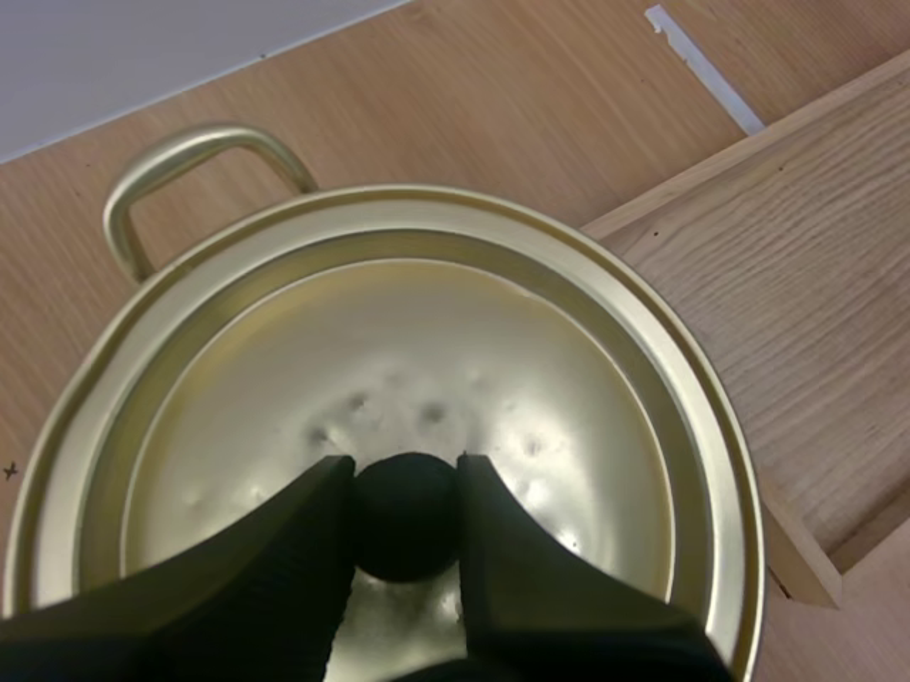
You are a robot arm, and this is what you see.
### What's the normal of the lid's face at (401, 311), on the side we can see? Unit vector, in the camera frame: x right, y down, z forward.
x=0.10, y=-0.30, z=-0.95

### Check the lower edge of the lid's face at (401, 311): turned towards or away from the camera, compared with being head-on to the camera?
Towards the camera.

